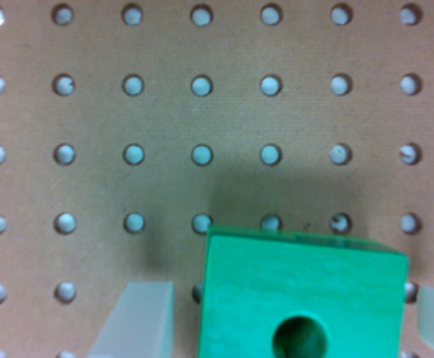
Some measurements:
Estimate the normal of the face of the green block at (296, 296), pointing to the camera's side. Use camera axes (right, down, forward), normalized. [0.04, 0.01, -1.00]
